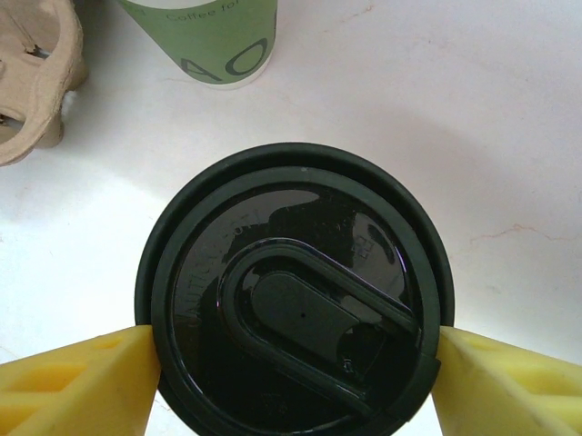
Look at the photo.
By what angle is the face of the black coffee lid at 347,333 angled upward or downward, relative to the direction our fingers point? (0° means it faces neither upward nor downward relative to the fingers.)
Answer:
35 degrees upward
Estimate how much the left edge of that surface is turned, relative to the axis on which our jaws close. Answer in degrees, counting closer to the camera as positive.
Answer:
-3
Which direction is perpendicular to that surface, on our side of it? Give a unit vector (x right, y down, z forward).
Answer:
x=-0.05, y=-0.14, z=-0.99
